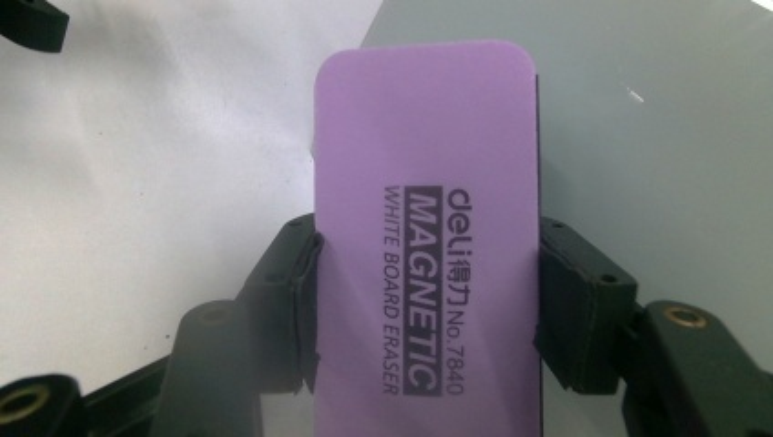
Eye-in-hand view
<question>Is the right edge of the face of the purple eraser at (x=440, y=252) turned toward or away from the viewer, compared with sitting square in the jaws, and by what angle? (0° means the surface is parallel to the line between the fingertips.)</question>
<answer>9 degrees toward</answer>
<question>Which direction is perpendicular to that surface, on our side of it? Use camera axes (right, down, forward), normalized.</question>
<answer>(-0.14, -0.02, -0.99)</answer>
